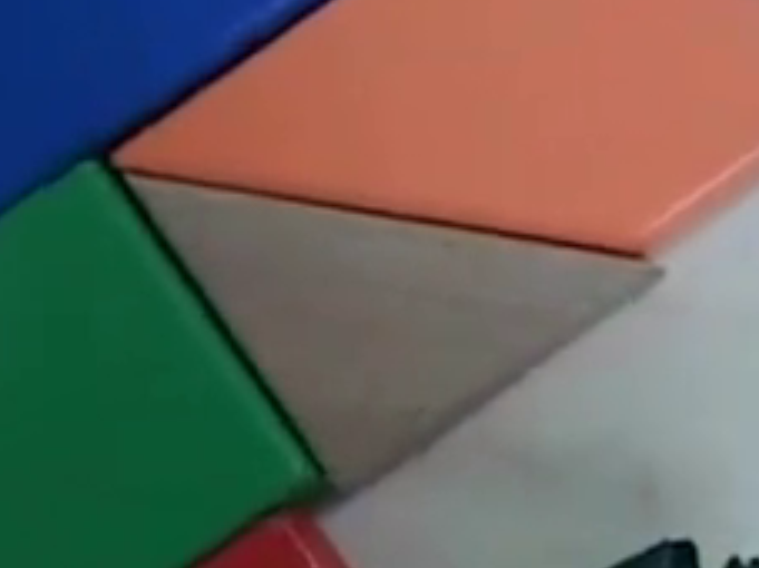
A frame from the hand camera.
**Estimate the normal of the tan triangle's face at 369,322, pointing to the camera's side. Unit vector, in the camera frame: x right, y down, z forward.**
[-0.18, -0.12, -0.98]

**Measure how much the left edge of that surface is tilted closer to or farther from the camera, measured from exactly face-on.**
11° farther

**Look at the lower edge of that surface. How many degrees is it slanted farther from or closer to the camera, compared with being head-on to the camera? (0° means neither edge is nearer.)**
6° closer

